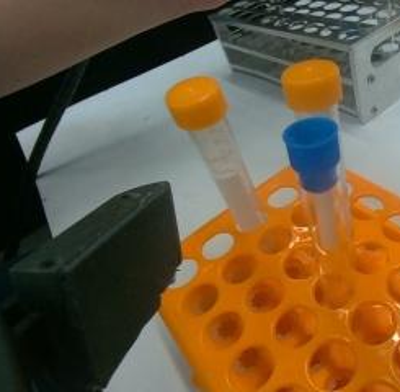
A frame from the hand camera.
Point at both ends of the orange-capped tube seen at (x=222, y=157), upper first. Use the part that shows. (x=186, y=80) and (x=256, y=229)
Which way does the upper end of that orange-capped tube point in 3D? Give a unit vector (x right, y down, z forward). (-0.36, -0.62, -0.69)
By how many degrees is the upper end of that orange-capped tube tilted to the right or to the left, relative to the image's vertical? left by 25°
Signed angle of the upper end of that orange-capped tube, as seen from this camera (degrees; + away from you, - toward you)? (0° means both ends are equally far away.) -42
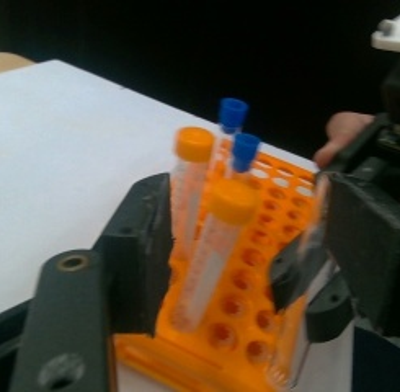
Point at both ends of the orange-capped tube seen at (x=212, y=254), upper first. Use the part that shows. (x=241, y=182) and (x=181, y=330)
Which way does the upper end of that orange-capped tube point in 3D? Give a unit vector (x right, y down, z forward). (0.27, -0.80, -0.53)
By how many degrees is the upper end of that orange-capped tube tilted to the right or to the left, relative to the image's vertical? right by 22°
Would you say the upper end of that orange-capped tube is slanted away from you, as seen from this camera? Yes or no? no
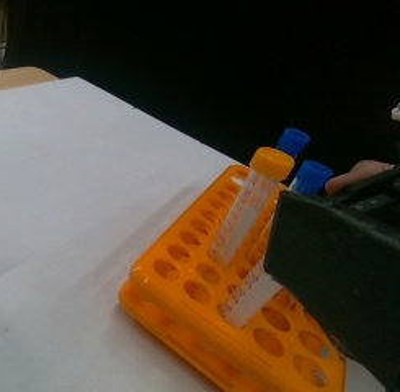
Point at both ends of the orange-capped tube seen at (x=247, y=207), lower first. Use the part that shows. (x=217, y=261) and (x=278, y=150)
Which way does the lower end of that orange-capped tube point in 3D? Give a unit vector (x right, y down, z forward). (-0.32, 0.79, 0.52)
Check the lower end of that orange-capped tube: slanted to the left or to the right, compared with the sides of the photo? left
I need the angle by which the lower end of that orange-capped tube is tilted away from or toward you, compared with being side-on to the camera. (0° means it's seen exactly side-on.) away by 31°
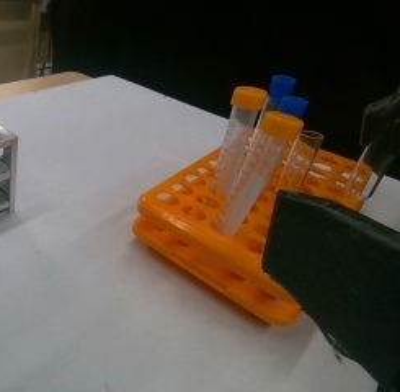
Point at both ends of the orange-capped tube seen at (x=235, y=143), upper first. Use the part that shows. (x=252, y=87) and (x=218, y=195)
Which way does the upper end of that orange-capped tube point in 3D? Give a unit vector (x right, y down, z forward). (0.22, -0.84, -0.50)
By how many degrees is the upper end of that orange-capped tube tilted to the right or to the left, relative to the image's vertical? right by 17°
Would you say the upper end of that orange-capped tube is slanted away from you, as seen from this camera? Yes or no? no
